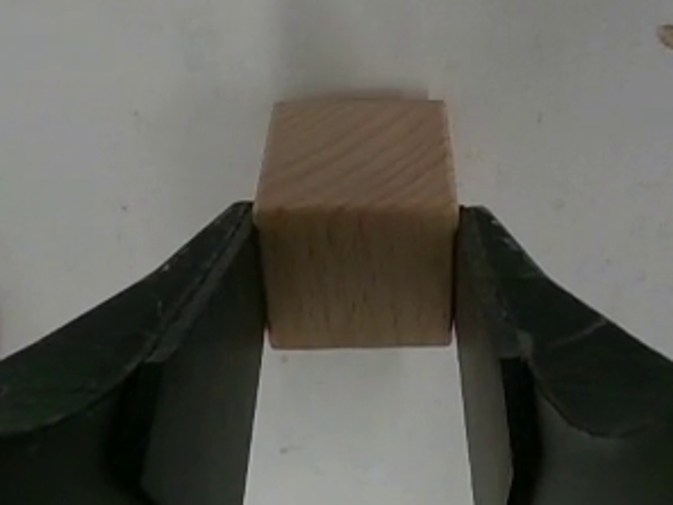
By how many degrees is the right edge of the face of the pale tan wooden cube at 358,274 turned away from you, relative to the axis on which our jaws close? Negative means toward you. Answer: 0
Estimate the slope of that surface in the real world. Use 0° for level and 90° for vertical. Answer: 6°
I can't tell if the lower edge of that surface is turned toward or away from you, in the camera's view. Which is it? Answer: away
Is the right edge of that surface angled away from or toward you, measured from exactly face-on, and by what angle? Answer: toward by 2°
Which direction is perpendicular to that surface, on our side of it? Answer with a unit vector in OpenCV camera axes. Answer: [-0.05, 0.57, -0.82]
